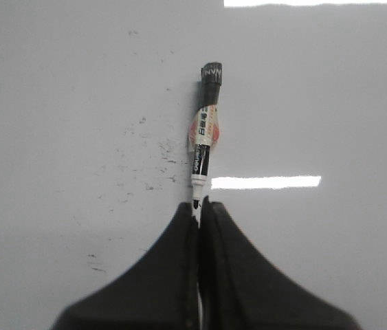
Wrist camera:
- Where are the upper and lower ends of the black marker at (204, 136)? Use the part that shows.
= (213, 62) and (194, 208)
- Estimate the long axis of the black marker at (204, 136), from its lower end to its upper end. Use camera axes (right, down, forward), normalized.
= x=0.13, y=-0.99, z=0.10
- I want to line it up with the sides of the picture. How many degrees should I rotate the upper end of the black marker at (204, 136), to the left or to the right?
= Turn it left by 7°
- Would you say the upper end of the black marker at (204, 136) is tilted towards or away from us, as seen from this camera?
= Away
